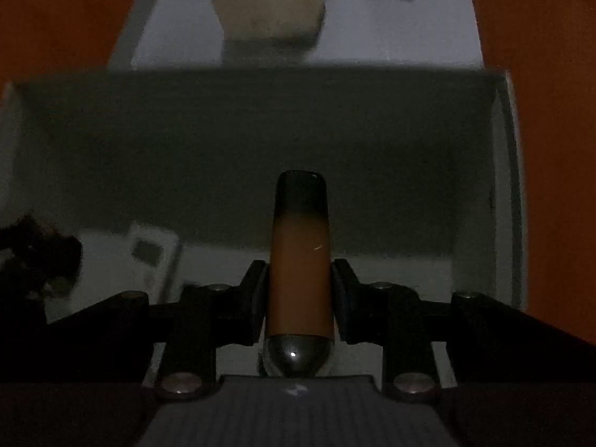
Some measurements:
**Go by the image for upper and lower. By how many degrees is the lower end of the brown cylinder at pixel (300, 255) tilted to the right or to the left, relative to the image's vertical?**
0°

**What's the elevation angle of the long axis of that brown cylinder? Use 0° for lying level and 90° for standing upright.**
24°

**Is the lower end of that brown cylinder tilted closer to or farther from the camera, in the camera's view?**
closer to the camera

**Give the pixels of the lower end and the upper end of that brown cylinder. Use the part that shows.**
(300, 339) and (301, 171)

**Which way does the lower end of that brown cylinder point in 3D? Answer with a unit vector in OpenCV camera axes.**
x=-0.01, y=0.81, z=-0.58

